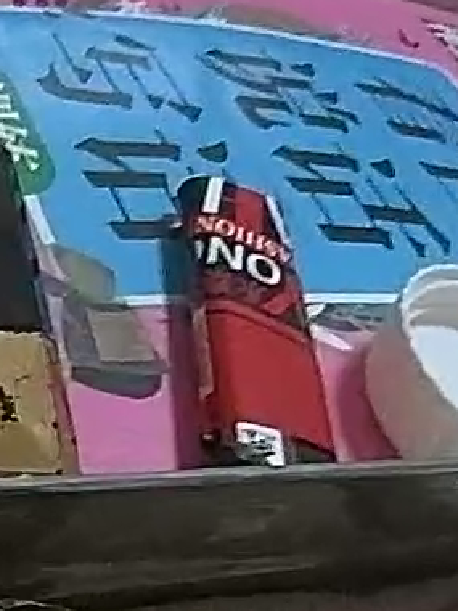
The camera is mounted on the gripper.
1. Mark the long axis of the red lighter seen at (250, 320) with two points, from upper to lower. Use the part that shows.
(216, 173) and (279, 469)
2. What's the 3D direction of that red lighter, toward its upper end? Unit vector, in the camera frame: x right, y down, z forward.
x=-0.13, y=-0.68, z=0.72
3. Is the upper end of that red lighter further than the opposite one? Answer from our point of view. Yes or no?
Yes
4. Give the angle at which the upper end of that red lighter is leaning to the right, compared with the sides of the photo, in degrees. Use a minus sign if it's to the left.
-12
